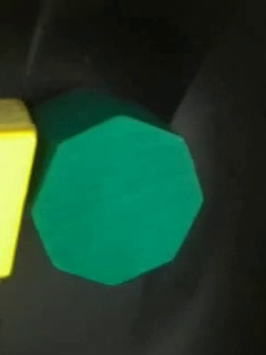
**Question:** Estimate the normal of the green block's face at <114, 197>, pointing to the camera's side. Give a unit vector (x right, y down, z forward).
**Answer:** [0.18, 0.35, -0.92]

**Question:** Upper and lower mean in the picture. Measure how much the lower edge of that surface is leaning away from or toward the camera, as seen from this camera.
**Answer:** away from the camera by 22 degrees

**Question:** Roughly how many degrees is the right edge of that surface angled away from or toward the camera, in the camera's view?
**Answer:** away from the camera by 10 degrees

